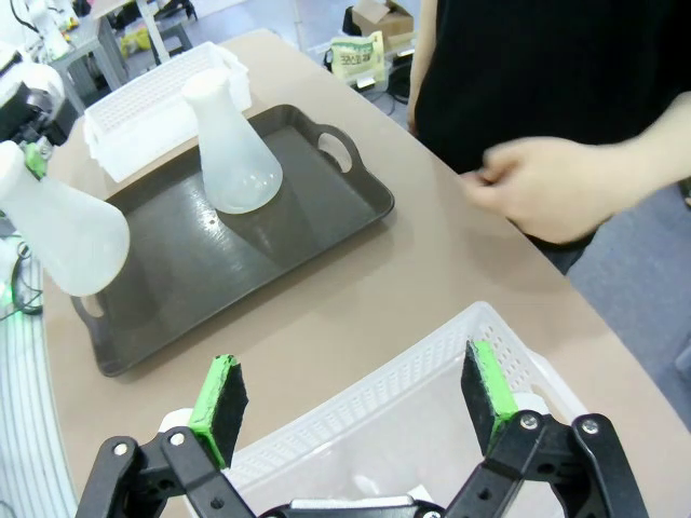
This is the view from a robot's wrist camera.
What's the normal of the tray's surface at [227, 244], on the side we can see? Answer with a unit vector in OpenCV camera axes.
[-0.12, -0.54, -0.83]

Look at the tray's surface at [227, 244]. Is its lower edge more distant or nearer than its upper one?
Nearer.

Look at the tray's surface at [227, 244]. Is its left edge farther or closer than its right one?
Farther.

